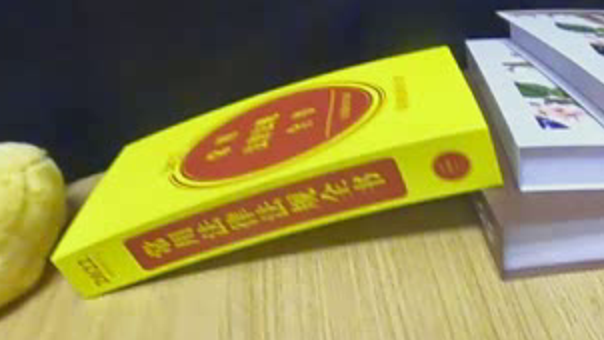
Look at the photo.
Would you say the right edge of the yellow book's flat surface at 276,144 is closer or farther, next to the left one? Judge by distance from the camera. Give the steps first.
Normal (right, down, forward): [-0.38, -0.82, -0.42]
Result: closer
